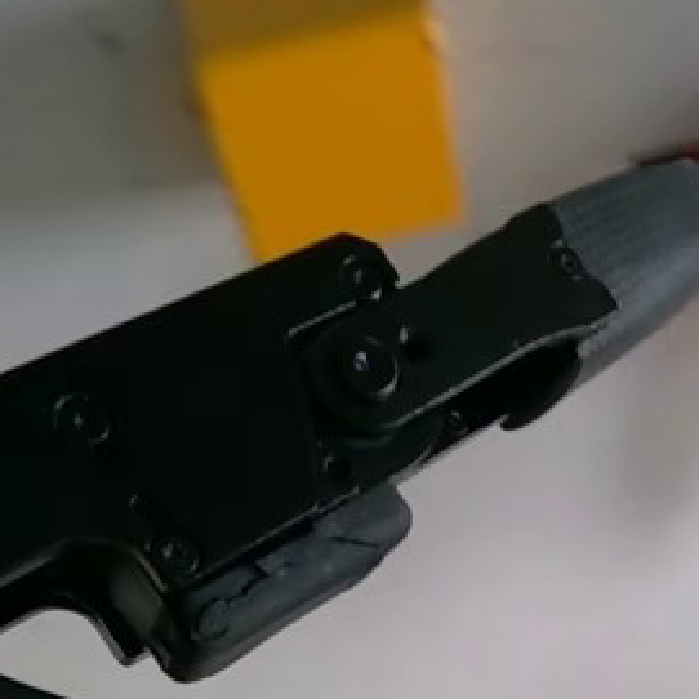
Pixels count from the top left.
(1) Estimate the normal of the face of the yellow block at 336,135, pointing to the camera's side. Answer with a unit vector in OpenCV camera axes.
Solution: x=0.15, y=0.55, z=-0.82
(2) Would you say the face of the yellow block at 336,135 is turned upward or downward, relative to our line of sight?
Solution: downward
